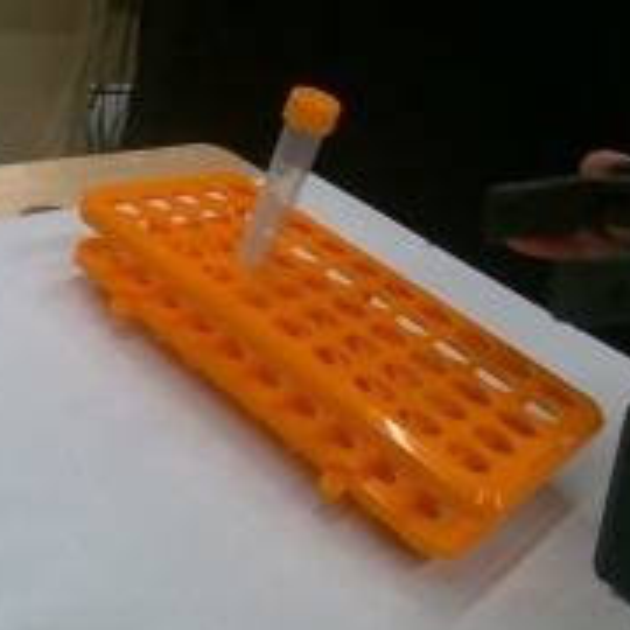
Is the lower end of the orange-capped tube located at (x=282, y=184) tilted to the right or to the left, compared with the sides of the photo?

Left

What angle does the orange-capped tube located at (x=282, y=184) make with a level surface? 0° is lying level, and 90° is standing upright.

87 deg

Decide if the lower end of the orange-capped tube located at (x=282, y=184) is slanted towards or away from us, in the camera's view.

Away

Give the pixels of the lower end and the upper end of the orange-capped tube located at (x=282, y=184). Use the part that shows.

(x=248, y=271) and (x=320, y=90)

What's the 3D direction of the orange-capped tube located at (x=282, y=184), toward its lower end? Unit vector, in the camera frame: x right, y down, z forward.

x=-0.37, y=0.79, z=0.50

